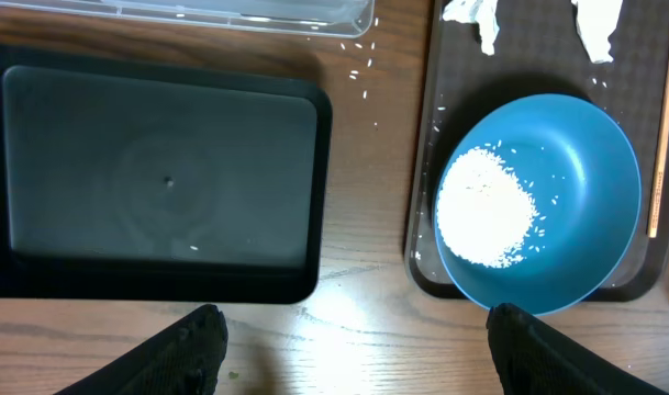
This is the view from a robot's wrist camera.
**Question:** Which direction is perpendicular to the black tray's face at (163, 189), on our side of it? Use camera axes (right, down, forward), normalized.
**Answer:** x=0.11, y=0.17, z=-0.98

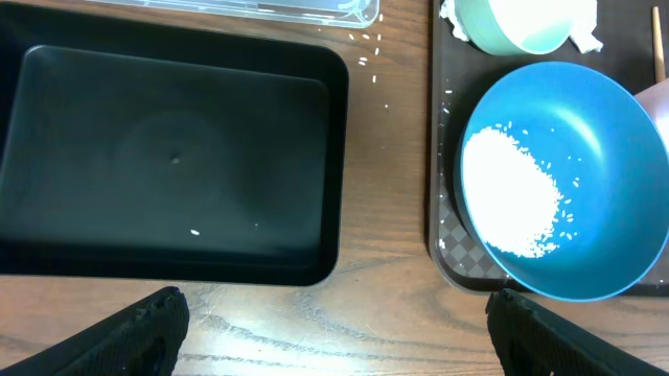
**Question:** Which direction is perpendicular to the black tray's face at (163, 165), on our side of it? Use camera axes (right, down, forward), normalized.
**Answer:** x=0.16, y=-0.12, z=-0.98

